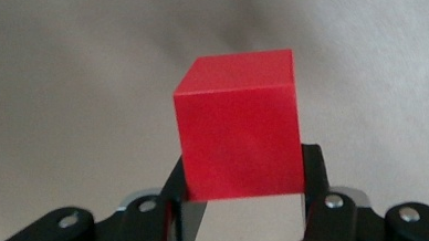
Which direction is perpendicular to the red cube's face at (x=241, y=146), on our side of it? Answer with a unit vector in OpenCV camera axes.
x=-0.14, y=0.37, z=-0.92
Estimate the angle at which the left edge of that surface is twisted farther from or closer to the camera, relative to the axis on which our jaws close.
0 degrees
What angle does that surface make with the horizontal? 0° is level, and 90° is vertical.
3 degrees
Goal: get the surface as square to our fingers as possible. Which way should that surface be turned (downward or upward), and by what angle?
turn it upward by 1 degree
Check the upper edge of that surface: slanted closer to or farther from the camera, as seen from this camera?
closer to the camera
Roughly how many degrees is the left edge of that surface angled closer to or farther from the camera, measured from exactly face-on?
farther from the camera by 5 degrees
